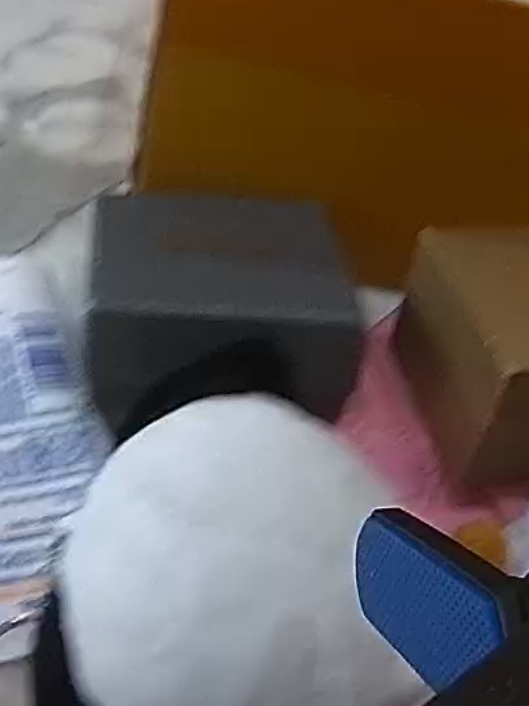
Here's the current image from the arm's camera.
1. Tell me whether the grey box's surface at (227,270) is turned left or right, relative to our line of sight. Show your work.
Normal (right, down, forward): [0.12, -0.79, -0.60]
Result: right
